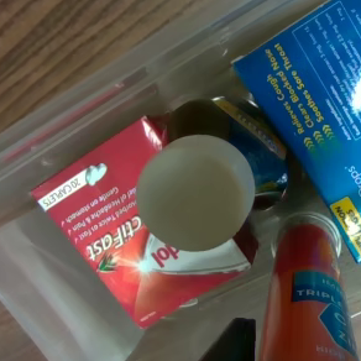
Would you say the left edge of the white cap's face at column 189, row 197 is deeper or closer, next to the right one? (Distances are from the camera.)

deeper

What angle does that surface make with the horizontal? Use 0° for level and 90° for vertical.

1 degree

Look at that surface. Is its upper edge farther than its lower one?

no

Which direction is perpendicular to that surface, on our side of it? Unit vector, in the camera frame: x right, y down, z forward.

x=-0.25, y=0.28, z=-0.93

